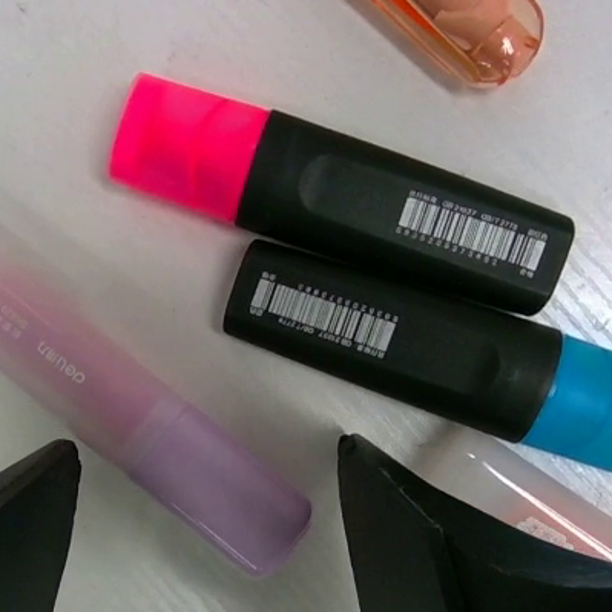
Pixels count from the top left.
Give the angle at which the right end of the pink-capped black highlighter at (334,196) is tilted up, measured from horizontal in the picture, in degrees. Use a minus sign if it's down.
-19
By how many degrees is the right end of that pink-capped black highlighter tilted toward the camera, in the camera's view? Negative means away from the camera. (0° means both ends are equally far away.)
-2
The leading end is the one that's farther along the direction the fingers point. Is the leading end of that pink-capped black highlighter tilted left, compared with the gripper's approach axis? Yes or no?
yes
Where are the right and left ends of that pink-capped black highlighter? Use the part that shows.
(561,275) and (117,123)
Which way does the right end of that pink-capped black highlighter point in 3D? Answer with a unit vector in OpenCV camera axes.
[0.94, 0.34, 0.04]
